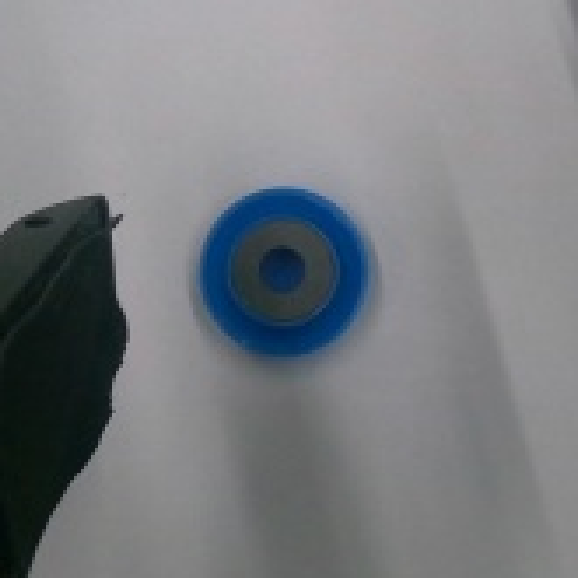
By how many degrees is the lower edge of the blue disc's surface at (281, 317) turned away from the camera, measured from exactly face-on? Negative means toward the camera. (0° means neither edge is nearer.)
0
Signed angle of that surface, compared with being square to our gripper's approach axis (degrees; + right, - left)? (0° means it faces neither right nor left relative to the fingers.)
-5
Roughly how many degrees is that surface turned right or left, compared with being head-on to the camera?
6° left
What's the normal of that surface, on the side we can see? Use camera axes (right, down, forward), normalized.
x=-0.10, y=-0.03, z=-0.99
